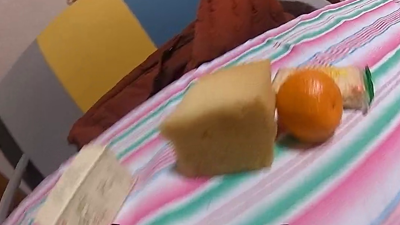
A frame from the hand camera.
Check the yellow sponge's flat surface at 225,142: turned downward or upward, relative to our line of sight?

down

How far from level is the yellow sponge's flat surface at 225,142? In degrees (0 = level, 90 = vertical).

82 degrees

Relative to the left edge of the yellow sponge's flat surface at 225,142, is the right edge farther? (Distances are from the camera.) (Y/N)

N

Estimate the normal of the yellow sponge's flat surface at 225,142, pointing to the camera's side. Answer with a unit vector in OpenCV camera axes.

x=-0.23, y=0.49, z=-0.84

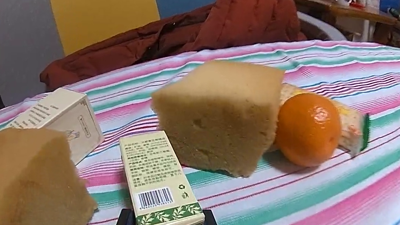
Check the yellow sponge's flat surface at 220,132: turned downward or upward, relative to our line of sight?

down

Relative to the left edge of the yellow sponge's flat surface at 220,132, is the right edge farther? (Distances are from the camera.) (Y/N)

N

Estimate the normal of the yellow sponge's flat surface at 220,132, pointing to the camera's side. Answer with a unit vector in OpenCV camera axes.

x=-0.30, y=0.43, z=-0.85

